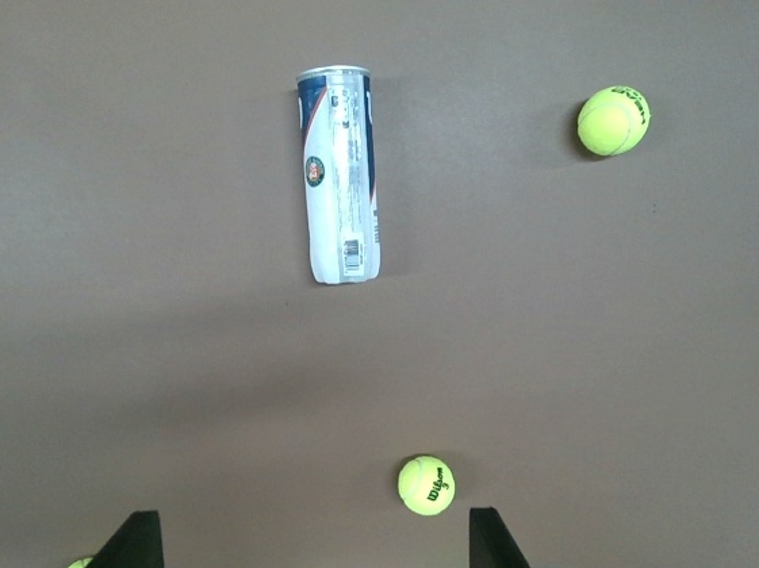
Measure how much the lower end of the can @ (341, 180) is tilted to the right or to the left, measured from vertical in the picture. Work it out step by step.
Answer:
Ends: lower (346, 282); upper (335, 67)
Result: 3° right
